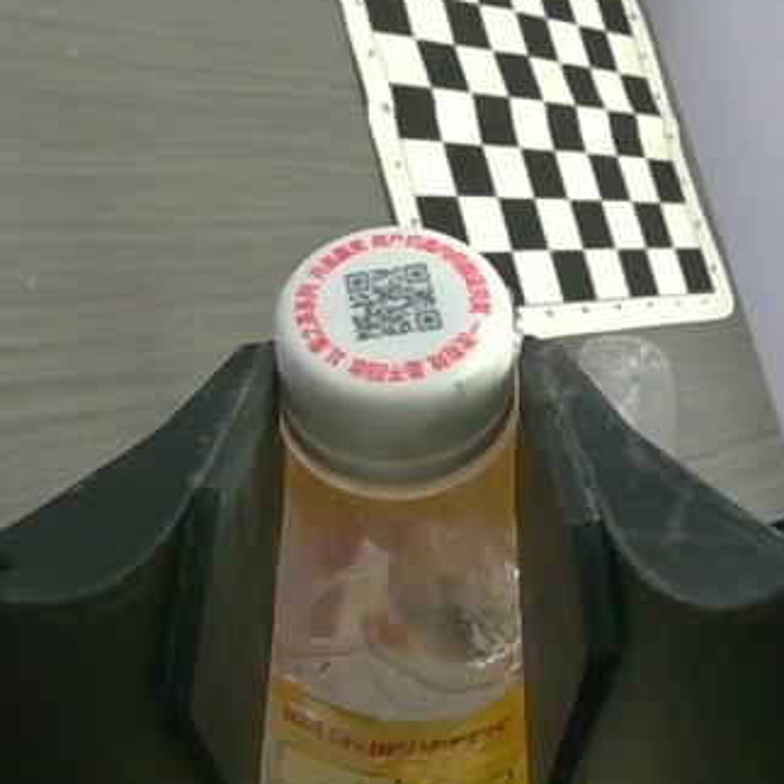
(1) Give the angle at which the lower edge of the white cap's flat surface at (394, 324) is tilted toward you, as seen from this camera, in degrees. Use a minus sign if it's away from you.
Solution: 32
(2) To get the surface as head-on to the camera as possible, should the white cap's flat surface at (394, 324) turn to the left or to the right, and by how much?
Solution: 0 deg
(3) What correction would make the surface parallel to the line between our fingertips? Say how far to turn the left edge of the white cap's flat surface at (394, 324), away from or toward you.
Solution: 0 deg
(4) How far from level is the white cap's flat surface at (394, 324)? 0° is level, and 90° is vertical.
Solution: 40 deg
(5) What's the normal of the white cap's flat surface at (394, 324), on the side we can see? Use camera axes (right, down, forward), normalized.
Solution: x=-0.01, y=-0.47, z=-0.88
